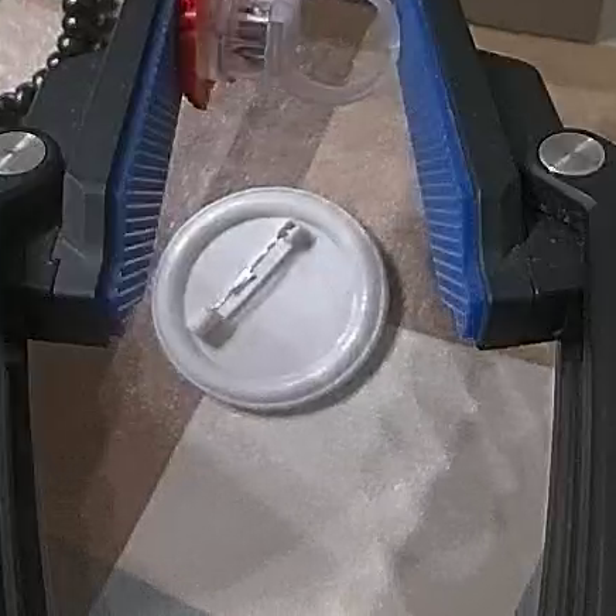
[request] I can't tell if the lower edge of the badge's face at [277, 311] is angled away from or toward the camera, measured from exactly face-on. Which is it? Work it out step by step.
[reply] Normal (right, down, forward): [-0.26, -0.14, -0.96]
Result: toward
